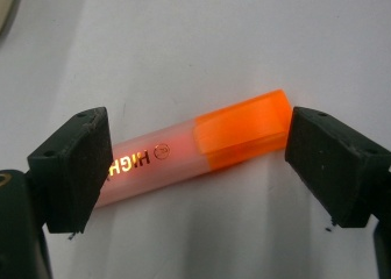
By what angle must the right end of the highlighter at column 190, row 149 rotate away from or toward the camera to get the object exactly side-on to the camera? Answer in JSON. {"turn": "away", "degrees": 5}
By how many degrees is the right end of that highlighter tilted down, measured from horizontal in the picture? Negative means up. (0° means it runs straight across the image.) -20
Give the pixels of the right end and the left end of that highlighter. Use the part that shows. column 293, row 113 and column 88, row 186
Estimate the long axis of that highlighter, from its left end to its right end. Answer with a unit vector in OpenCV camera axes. (0.94, -0.34, -0.04)
